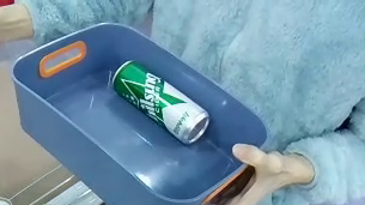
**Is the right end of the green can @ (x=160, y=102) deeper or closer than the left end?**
Closer.

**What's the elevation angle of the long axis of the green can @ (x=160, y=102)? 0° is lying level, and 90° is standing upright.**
1°.

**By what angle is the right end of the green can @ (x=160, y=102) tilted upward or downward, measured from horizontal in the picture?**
35° downward.

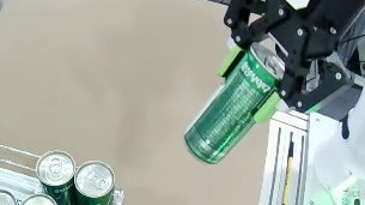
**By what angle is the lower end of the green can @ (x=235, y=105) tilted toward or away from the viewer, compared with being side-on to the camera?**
30° away from the viewer.

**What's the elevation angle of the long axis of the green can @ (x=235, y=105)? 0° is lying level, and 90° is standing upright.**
66°.

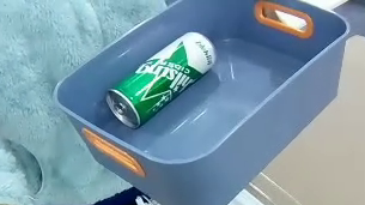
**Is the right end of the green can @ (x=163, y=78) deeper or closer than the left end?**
Deeper.

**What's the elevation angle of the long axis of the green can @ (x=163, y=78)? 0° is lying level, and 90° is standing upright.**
0°.

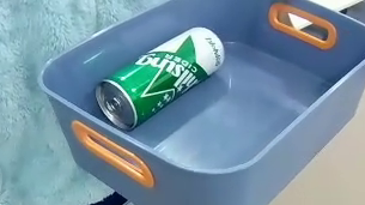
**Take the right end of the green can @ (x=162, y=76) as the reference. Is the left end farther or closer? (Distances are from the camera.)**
Closer.

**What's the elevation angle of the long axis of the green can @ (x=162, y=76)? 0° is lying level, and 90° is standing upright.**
2°.

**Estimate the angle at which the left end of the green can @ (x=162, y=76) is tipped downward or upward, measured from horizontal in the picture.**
36° downward.

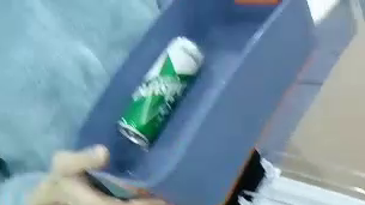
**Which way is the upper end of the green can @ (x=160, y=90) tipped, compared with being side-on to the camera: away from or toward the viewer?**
Away from the viewer.

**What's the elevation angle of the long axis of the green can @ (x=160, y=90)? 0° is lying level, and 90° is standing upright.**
6°.

